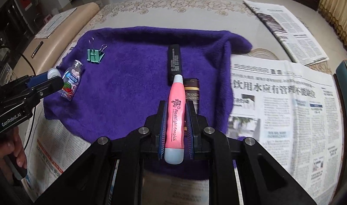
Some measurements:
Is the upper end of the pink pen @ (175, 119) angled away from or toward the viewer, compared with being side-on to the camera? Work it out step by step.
Ends: upper (178, 74); lower (173, 164)
Axis, lower to upper (right, down, forward): [0.06, -0.90, 0.43]
Result: away
